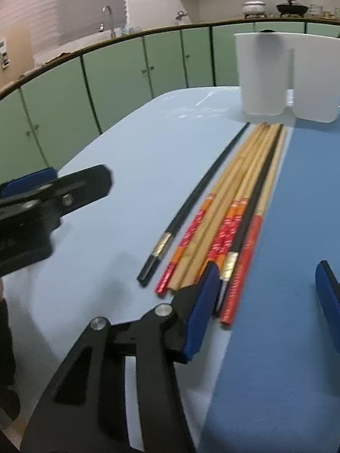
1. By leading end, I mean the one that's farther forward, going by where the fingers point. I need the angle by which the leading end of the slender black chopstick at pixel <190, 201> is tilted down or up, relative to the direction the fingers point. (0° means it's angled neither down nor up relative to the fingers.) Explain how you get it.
Ends: upper <249, 122>; lower <139, 285>
Axis, lower to upper (right, down, forward): [0.49, -0.71, 0.50]
Fingers: [0.39, -0.32, 0.86]
Result: Up by 29 degrees.
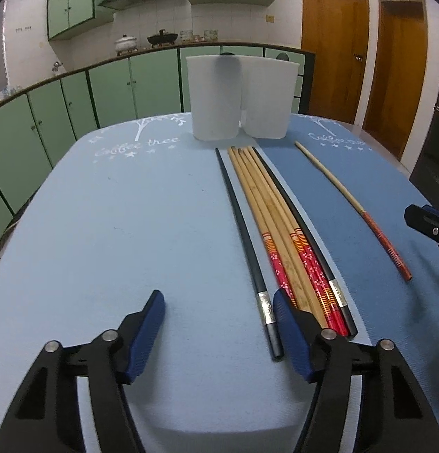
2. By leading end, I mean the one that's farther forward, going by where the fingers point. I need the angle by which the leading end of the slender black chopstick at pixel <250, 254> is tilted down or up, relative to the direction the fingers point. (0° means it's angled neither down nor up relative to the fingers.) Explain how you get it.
Ends: upper <216, 148>; lower <279, 360>
Axis, lower to upper (right, down, forward): [-0.15, -0.70, 0.70]
Fingers: [-0.01, -0.22, 0.98]
Result: Up by 32 degrees.
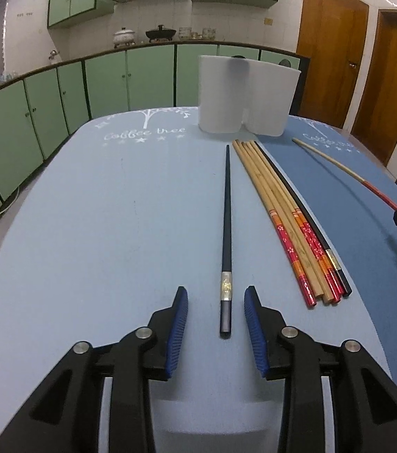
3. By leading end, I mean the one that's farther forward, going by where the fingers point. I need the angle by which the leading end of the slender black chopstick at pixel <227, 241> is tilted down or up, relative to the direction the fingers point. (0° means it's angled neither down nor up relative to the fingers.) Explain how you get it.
Ends: upper <227, 145>; lower <225, 337>
Axis, lower to upper (right, down, forward): [0.10, -0.72, 0.69]
Fingers: [0.07, -0.22, 0.97]
Result: Up by 33 degrees.
